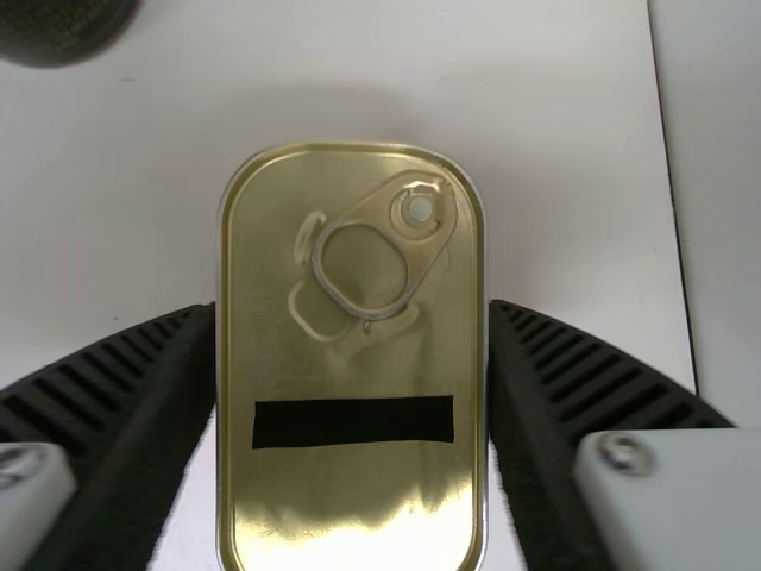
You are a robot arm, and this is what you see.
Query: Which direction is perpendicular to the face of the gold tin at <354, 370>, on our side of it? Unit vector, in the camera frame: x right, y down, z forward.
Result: (0.03, -0.02, -1.00)
